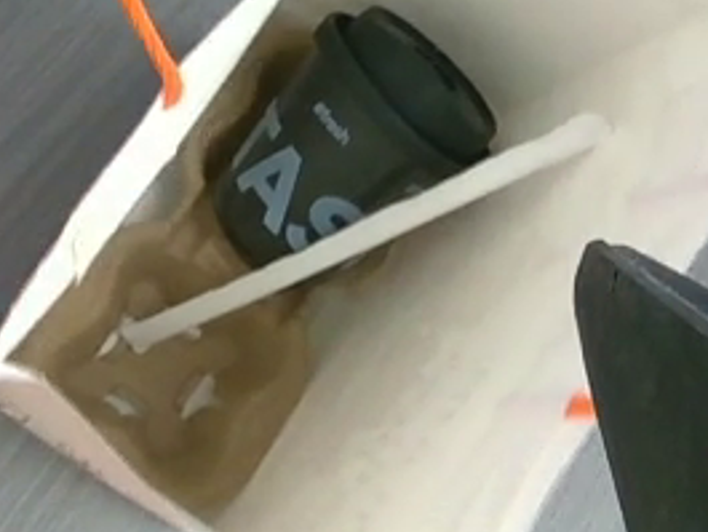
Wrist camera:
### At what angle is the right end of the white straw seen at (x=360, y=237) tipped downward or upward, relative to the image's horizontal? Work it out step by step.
Ends: right (x=608, y=123); left (x=114, y=351)
Result: 25 degrees upward

